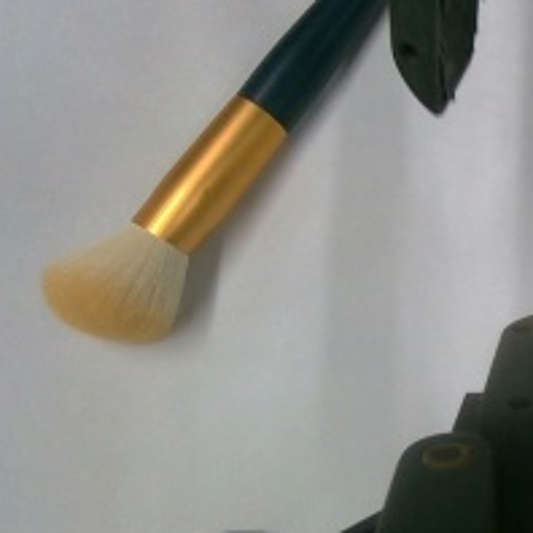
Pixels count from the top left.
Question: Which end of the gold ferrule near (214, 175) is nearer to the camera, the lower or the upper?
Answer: Lower.

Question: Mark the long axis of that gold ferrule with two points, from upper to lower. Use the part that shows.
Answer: (266, 113) and (161, 238)

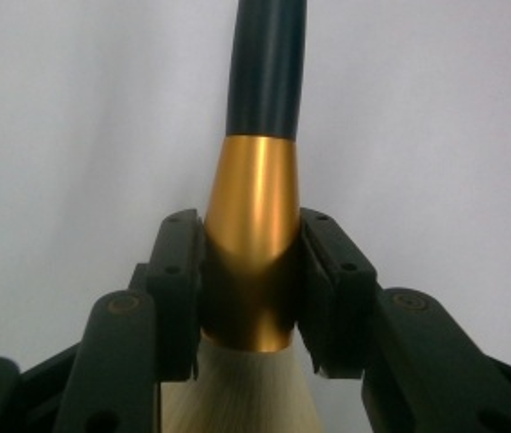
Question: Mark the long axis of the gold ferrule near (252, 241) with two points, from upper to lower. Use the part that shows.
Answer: (260, 136) and (243, 349)

